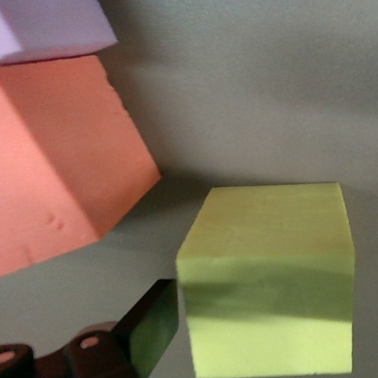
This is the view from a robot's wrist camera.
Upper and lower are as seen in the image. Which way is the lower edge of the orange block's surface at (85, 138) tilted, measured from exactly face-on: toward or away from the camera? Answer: toward the camera
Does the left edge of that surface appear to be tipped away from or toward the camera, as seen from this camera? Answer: toward the camera
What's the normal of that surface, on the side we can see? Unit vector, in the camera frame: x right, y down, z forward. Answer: (0.86, -0.31, -0.40)
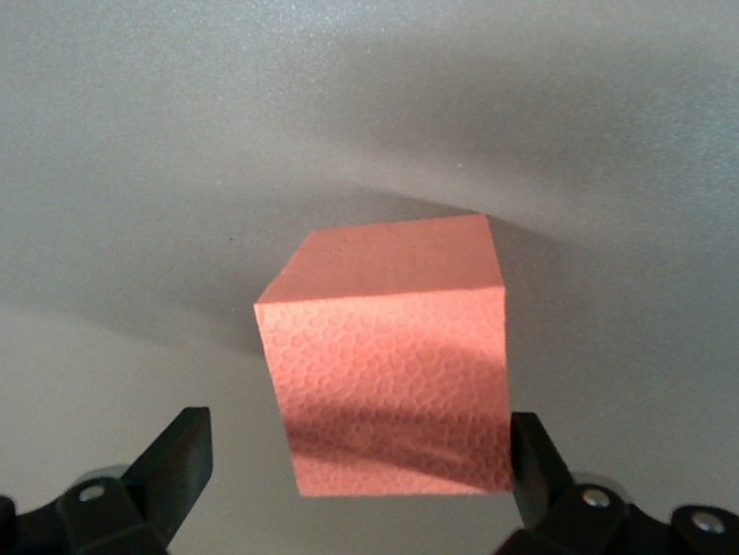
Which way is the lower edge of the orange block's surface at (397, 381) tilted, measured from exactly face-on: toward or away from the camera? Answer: away from the camera
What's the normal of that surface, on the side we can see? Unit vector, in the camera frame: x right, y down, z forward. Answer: (-0.15, 0.38, -0.91)
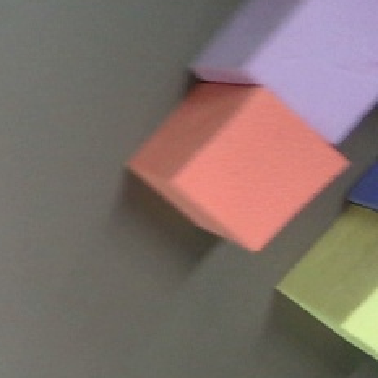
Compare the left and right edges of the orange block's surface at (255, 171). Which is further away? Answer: the right edge
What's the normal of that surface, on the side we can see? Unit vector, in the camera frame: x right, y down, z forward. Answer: (0.40, 0.19, -0.90)
